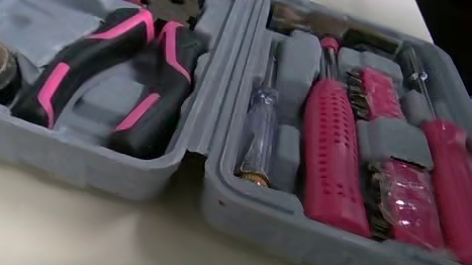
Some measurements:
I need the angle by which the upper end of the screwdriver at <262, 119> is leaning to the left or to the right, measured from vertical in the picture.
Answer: 9 deg right.
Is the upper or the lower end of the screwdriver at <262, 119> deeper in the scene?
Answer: Upper.
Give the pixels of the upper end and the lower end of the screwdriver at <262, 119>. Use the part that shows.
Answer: <273, 46> and <252, 185>
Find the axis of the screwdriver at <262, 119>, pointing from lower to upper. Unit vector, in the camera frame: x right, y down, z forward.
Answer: [0.11, -0.50, 0.86]
